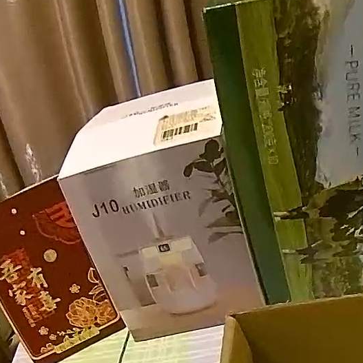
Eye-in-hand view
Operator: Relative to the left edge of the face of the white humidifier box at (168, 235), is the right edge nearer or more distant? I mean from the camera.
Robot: Nearer
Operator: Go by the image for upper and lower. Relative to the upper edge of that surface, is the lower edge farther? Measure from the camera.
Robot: Yes
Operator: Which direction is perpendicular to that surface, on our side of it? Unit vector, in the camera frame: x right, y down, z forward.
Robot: x=-0.12, y=0.49, z=-0.86
